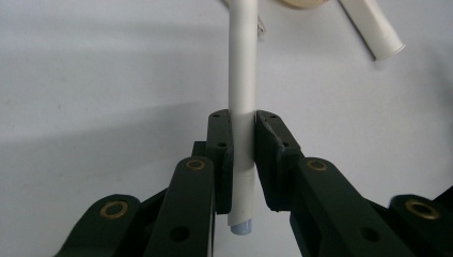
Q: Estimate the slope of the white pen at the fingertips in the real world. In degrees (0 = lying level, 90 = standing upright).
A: 20 degrees.
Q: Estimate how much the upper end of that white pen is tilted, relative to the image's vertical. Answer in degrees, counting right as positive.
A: 0
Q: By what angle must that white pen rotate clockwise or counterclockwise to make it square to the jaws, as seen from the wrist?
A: Turn it clockwise by 1 degree.
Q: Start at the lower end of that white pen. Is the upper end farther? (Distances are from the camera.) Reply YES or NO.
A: NO
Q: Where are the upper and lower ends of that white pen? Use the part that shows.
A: (242,0) and (243,235)
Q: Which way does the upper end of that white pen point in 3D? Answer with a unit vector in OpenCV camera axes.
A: x=-0.02, y=-0.97, z=-0.23
